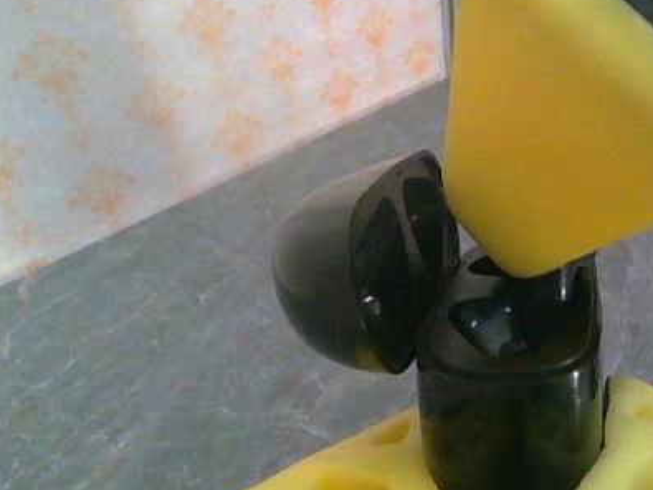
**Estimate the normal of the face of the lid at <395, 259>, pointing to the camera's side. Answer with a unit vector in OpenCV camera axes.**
(0.83, -0.24, -0.50)

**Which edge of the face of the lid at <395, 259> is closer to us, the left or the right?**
The left edge.

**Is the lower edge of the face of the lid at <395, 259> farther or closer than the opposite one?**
Closer.

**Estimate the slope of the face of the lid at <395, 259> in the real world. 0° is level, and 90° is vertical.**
70°.

